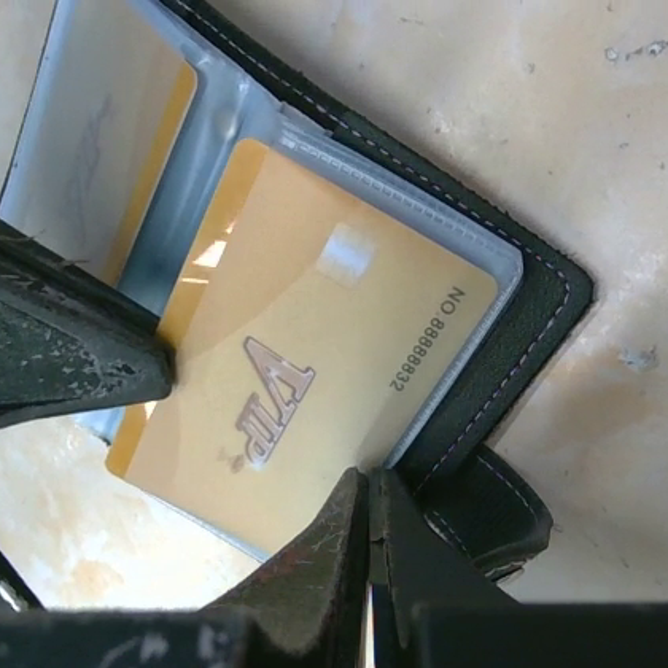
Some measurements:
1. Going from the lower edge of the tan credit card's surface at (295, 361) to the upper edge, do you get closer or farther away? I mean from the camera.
Closer
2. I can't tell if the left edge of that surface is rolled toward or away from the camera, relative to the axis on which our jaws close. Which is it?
Away from the camera
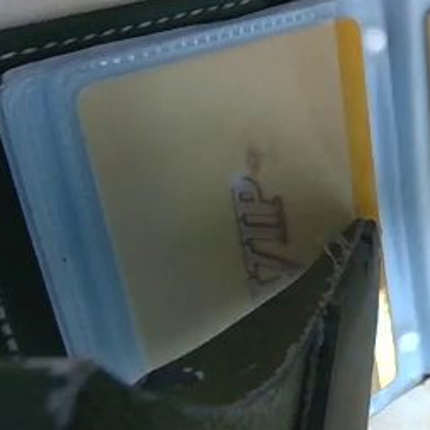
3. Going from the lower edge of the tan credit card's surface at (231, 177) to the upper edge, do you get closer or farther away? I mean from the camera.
Closer
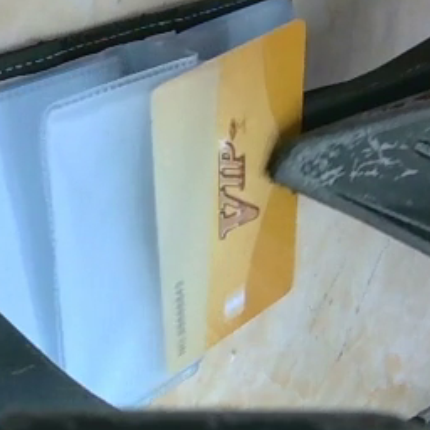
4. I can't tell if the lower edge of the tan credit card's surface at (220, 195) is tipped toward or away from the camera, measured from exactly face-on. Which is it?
Away from the camera
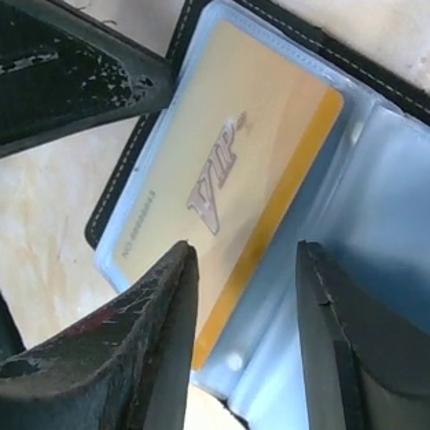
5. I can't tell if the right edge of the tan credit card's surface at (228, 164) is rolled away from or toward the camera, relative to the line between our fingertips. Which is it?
Toward the camera
